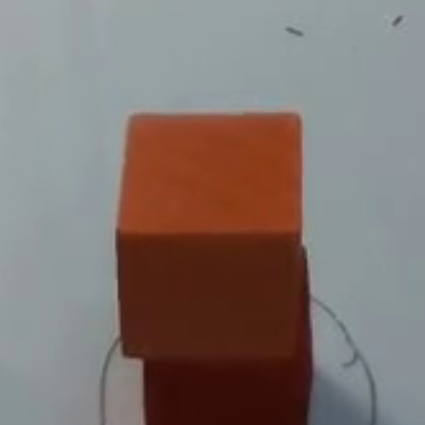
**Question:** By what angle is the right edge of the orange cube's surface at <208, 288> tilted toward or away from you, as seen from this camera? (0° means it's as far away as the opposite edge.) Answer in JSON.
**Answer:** {"direction": "toward", "degrees": 3}

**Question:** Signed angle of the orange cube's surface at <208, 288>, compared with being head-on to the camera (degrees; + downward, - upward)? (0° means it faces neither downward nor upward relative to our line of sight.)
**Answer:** 41

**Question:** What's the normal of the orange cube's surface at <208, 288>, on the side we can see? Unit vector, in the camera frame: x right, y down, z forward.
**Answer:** [-0.04, 0.62, -0.78]

